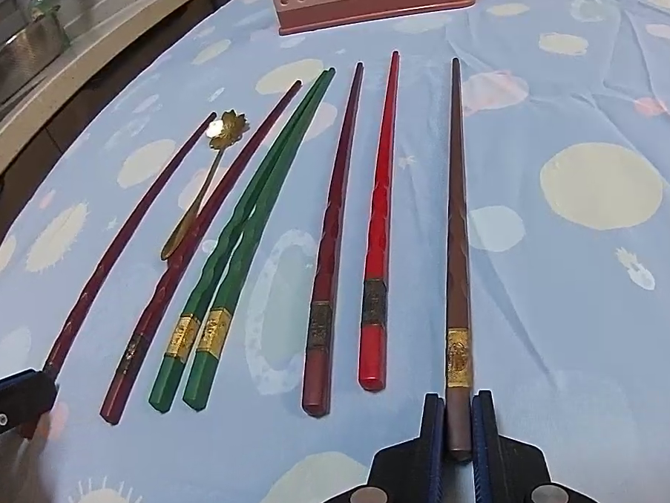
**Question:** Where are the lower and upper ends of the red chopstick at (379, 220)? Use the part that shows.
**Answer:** (371, 391) and (395, 50)

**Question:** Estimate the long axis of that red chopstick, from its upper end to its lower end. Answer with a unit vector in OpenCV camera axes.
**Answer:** [-0.10, 0.73, -0.67]

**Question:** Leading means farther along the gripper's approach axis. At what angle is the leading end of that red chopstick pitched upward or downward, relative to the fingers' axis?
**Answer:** up by 38°

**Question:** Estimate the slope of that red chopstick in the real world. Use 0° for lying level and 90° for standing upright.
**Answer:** 0°

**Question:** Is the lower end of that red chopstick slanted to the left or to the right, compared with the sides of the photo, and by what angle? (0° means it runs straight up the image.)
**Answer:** left by 4°

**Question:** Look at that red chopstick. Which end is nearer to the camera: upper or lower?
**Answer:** lower

